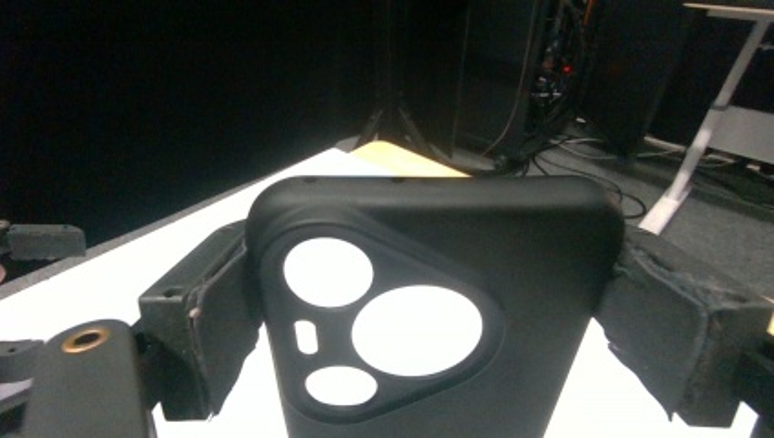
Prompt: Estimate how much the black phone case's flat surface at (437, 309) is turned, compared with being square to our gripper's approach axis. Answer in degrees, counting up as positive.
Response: -5

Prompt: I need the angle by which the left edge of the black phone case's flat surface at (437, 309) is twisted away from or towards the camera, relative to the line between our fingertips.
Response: 1° towards

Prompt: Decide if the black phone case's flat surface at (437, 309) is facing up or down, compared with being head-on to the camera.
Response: down

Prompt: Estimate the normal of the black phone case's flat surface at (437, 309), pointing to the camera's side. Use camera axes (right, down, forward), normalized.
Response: (0.02, 0.40, -0.92)

